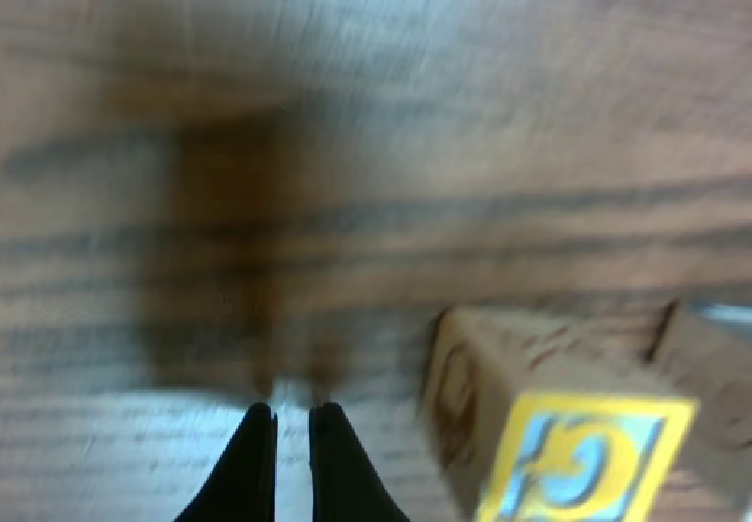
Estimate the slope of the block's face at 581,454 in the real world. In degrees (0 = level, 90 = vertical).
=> 4°.
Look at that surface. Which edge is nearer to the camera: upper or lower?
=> Upper.
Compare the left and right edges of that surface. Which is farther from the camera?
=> Right.
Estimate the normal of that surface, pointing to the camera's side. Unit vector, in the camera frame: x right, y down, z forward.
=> (0.20, 0.27, -0.94)
